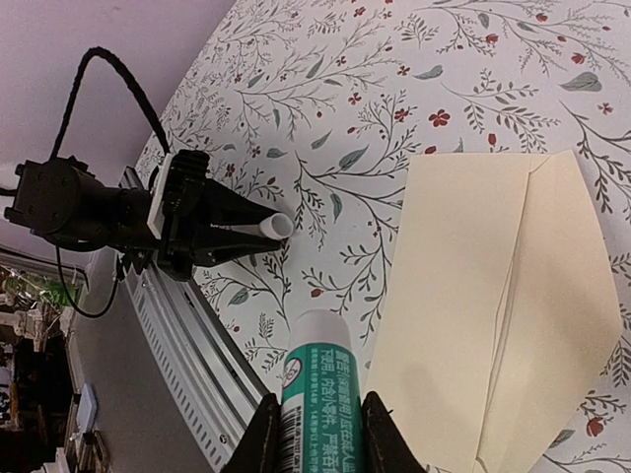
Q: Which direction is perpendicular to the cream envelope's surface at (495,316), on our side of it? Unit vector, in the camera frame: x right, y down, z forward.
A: (-0.59, -0.24, -0.77)
